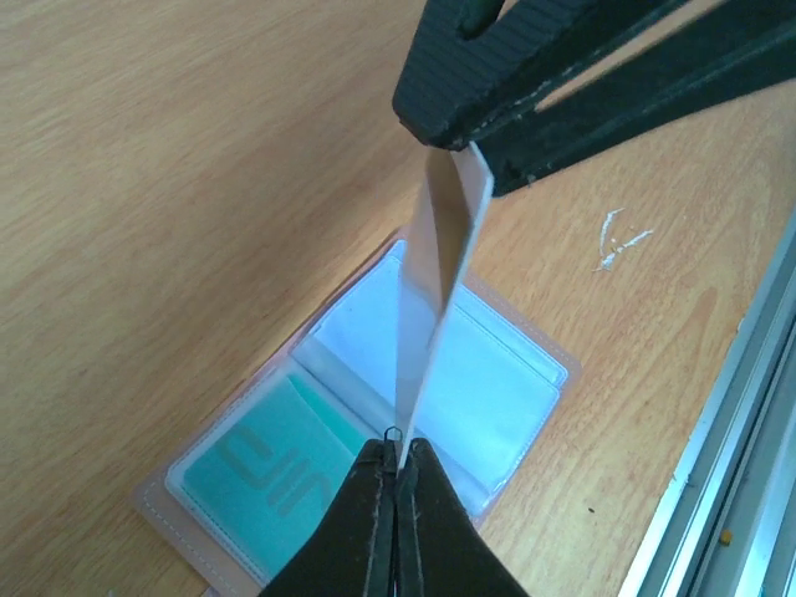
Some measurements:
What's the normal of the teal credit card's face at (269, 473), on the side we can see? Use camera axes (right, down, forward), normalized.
[0.16, -0.42, -0.90]
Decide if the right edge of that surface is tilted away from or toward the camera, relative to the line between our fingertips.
Away.
